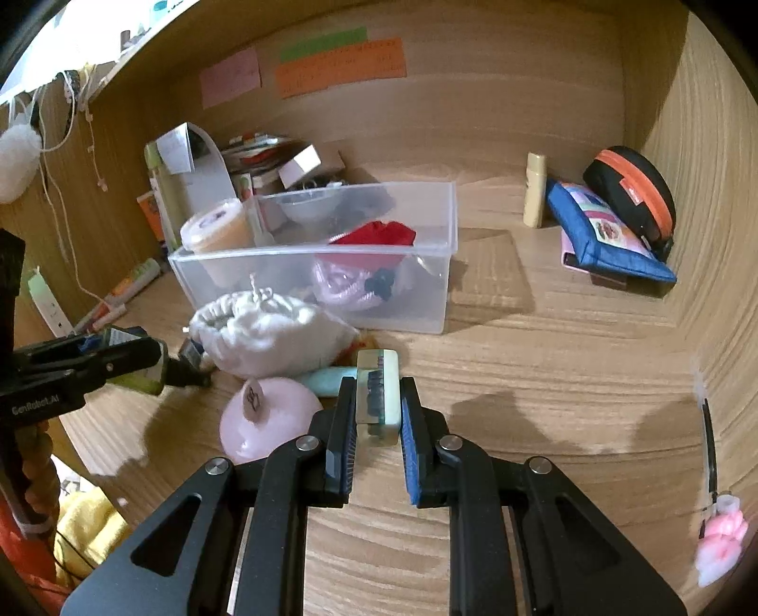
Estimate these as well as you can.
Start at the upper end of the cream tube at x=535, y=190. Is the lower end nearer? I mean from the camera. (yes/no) no
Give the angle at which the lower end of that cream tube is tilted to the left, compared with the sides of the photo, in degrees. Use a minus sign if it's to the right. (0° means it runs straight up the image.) 4
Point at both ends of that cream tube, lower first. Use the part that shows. x=532, y=227 and x=537, y=153
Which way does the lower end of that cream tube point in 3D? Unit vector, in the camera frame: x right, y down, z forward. [0.14, 0.76, 0.64]
